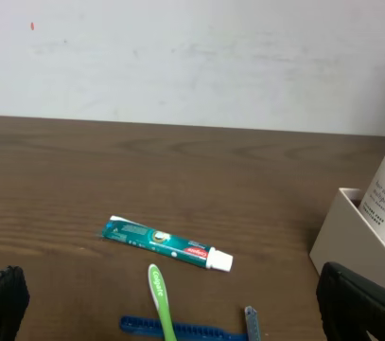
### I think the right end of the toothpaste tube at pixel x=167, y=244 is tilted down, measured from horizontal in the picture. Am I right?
yes

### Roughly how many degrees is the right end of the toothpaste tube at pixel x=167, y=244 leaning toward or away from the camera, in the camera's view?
16° toward the camera

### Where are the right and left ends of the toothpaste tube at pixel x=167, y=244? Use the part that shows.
x=231, y=263 and x=104, y=225

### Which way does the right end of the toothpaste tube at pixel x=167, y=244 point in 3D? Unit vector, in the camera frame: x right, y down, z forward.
[0.95, 0.20, -0.24]

